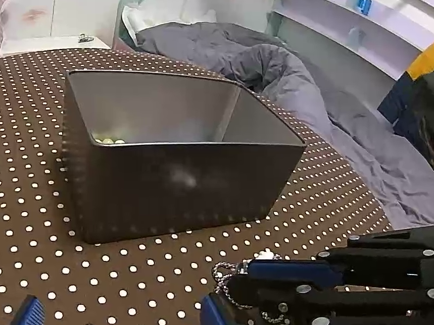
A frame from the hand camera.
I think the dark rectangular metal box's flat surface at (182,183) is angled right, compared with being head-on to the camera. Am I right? yes
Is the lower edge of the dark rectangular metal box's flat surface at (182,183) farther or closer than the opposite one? farther
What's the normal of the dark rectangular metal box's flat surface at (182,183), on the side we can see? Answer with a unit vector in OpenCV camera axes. [0.47, 0.61, -0.64]
